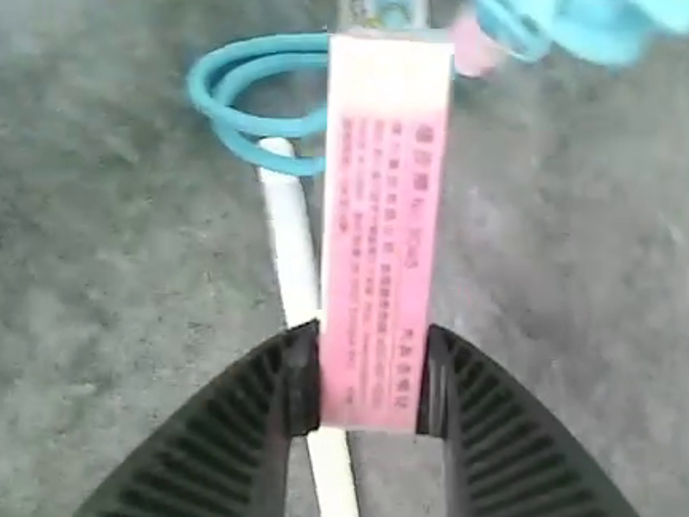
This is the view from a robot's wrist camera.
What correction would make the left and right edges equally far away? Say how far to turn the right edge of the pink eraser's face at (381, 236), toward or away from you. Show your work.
Normal (right, down, forward): x=-0.08, y=0.34, z=-0.94
Result: Turn it away from me by 2°.
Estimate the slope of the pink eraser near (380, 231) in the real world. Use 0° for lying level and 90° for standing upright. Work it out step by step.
Ends: upper (393, 33); lower (367, 429)
Axis, lower to upper (right, down, forward): x=0.05, y=-0.93, z=-0.35
Up: x=0.03, y=0.06, z=-1.00
Result: 17°.
